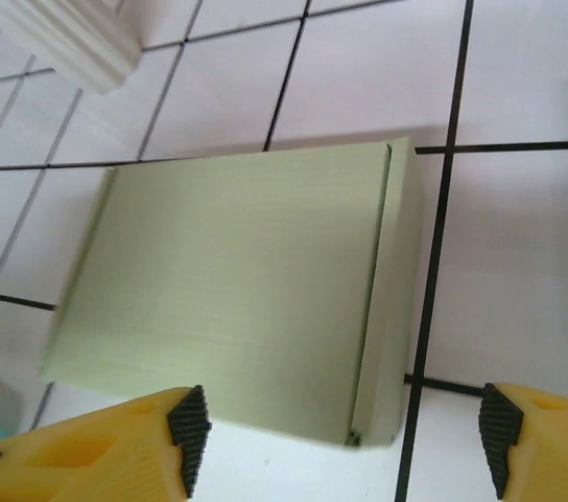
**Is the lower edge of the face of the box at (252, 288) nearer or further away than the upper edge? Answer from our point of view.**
Nearer.

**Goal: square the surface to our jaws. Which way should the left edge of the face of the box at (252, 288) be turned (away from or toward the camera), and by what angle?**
Turn it toward the camera by 20°.

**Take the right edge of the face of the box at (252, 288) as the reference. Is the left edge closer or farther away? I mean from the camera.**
Farther away.

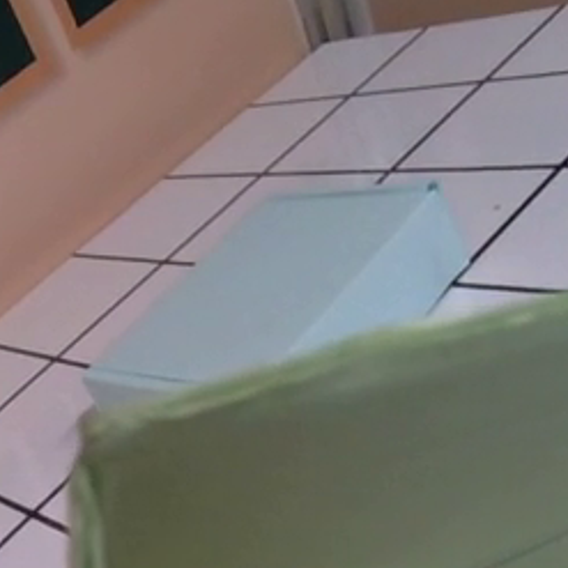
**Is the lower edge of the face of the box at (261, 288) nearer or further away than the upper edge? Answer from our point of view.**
Nearer.

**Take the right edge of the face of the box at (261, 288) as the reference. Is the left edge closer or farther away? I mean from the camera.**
Farther away.

